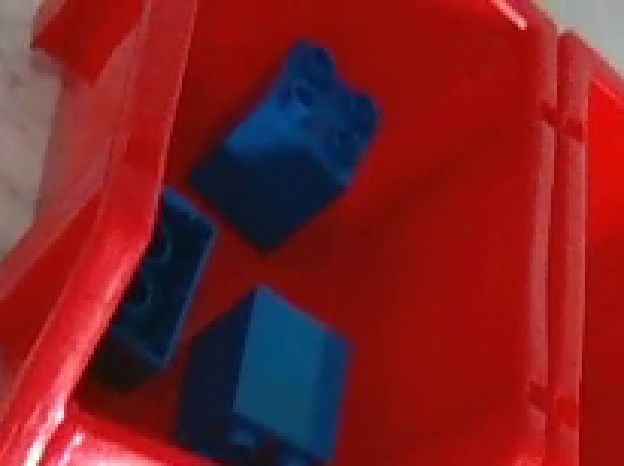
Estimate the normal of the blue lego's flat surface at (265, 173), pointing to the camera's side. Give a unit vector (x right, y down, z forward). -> (-0.22, 0.61, -0.76)
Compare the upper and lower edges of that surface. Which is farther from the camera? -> The lower edge.
